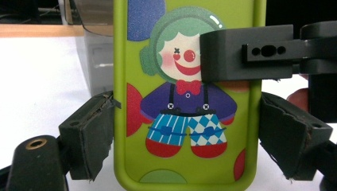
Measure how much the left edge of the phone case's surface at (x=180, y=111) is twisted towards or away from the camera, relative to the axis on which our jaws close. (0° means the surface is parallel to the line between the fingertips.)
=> away by 1°
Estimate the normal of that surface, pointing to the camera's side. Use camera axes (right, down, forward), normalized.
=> (-0.03, 0.06, -1.00)
